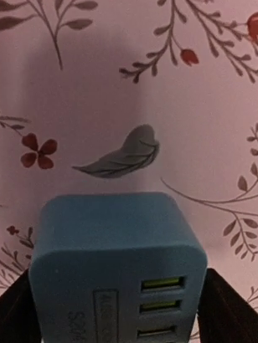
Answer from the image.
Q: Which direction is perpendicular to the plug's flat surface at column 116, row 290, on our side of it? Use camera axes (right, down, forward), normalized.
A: [0.14, 0.33, -0.93]
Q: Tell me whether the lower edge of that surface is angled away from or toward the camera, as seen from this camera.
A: away
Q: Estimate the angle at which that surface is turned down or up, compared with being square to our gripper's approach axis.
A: up by 12°
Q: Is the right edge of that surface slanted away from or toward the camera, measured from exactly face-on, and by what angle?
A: away by 8°
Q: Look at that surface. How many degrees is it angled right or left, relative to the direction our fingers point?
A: right by 7°
